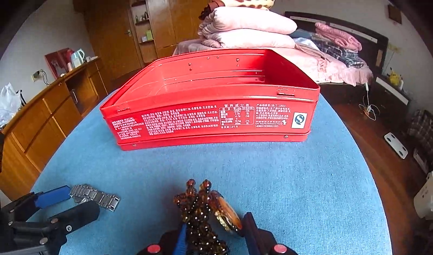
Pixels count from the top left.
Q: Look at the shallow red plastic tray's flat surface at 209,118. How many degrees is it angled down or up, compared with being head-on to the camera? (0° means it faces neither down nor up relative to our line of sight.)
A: Down by 32 deg
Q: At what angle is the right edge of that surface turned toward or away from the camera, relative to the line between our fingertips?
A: Toward by 2 deg
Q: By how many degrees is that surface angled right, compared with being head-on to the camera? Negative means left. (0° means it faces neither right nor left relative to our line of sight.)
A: -5
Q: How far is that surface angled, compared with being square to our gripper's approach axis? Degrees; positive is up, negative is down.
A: -38
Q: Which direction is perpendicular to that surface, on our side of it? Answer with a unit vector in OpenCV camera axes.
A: [-0.04, 0.58, -0.82]
